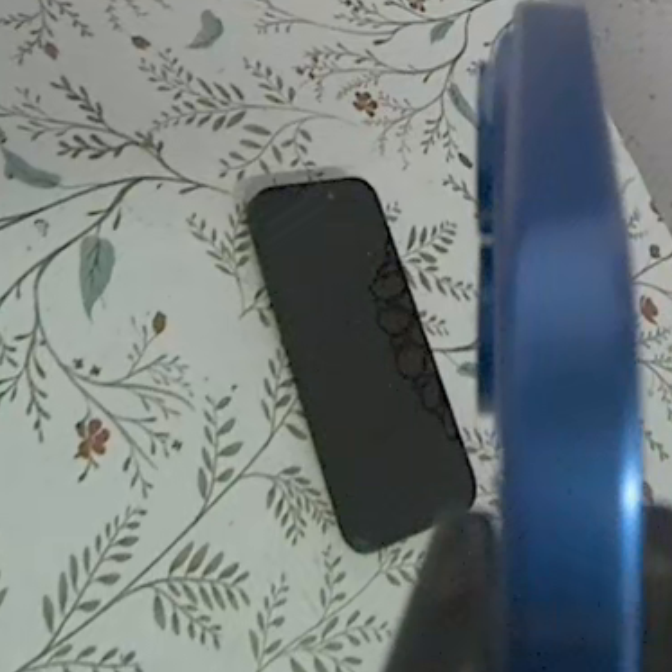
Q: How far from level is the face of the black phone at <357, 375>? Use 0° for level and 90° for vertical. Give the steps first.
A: Normal (right, down, forward): [0.54, -0.40, -0.74]
Up: [0.53, -0.41, -0.74]
Result: 1°
